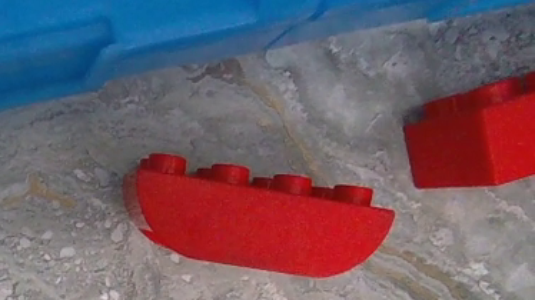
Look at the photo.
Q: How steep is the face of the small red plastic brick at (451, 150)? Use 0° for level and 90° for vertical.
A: 89°
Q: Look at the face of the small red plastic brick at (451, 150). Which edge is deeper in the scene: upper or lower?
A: lower
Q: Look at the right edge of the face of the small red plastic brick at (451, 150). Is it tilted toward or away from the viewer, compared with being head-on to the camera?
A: toward
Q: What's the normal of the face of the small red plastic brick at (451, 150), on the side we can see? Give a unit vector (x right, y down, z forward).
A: x=-0.89, y=0.25, z=-0.37
